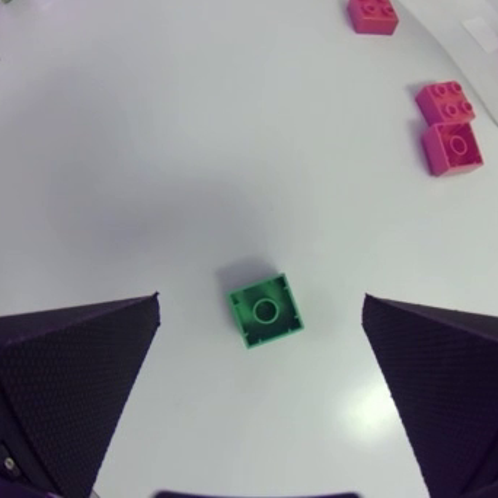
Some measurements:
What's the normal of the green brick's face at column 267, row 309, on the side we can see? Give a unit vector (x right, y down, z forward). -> [-0.12, -0.25, -0.96]
